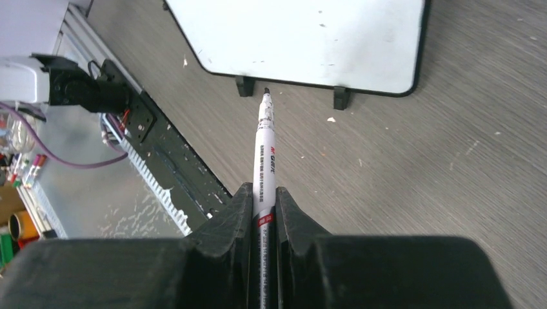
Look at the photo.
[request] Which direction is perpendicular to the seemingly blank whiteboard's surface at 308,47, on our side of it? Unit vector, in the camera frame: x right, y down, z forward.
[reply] (-0.45, 0.78, -0.43)
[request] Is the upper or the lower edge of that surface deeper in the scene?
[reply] Lower.
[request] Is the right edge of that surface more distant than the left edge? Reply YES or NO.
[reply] NO
